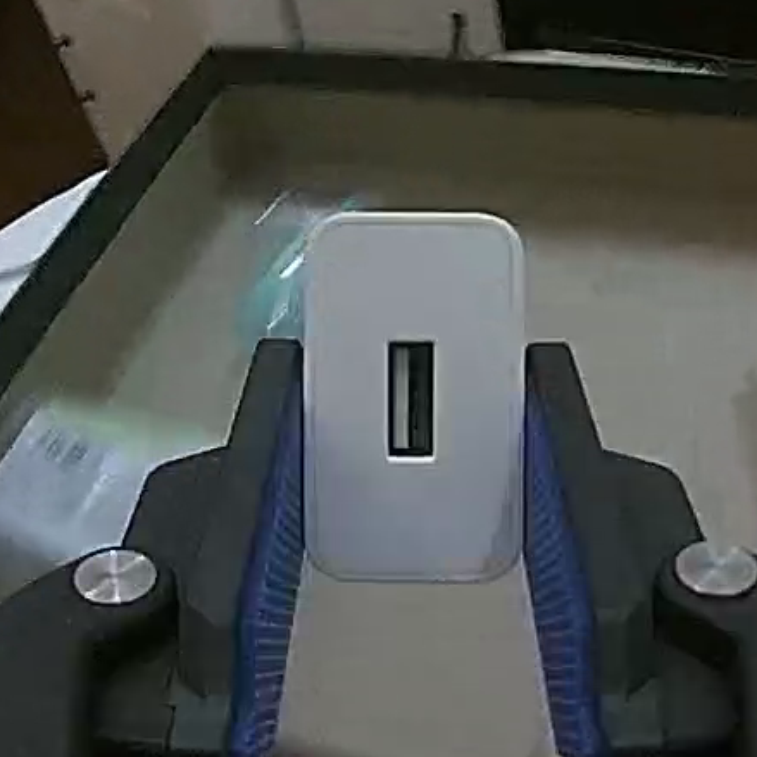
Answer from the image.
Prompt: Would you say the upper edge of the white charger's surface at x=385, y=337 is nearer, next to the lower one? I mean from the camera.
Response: Nope

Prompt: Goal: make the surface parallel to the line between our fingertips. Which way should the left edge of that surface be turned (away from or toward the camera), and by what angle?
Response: Turn it 3 deg toward the camera

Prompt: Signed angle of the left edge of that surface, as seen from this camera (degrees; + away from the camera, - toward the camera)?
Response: 4

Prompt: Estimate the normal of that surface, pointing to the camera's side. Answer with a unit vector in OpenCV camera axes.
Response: [-0.07, -0.19, -0.98]

